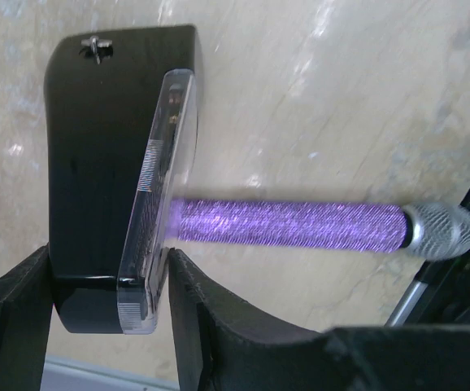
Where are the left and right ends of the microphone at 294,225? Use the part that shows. 167,219 and 469,234
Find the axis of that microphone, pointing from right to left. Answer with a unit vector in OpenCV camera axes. x=-0.98, y=-0.05, z=-0.20
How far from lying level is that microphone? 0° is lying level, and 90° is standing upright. 3°
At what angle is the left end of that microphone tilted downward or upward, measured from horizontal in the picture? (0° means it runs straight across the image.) 3° upward
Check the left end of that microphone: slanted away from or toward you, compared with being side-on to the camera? toward me
